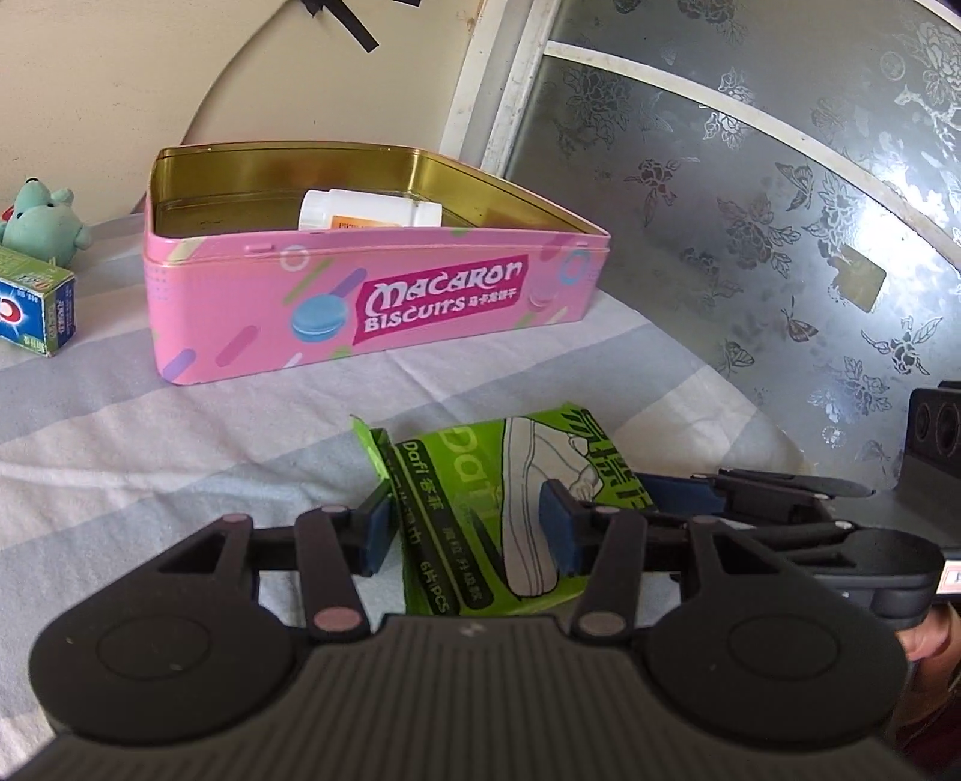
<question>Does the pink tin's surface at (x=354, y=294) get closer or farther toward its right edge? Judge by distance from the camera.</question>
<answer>farther</answer>
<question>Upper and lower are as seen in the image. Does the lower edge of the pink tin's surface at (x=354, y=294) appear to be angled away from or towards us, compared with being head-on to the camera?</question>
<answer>away</answer>
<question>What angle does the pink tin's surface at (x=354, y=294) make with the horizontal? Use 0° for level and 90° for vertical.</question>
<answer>89 deg</answer>
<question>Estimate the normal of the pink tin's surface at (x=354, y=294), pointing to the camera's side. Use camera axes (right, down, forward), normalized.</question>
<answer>x=0.58, y=0.60, z=-0.55</answer>
